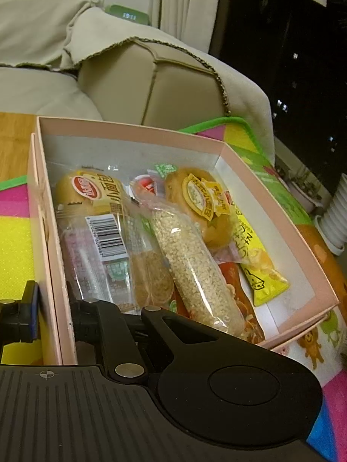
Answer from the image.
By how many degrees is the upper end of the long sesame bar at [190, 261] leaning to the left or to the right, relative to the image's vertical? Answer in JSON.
{"direction": "left", "degrees": 30}

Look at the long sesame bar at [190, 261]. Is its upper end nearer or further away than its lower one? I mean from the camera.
further away

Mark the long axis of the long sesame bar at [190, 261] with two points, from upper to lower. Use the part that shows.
[138, 178] and [234, 347]

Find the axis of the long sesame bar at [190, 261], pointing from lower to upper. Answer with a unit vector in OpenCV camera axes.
[-0.48, -0.74, 0.48]

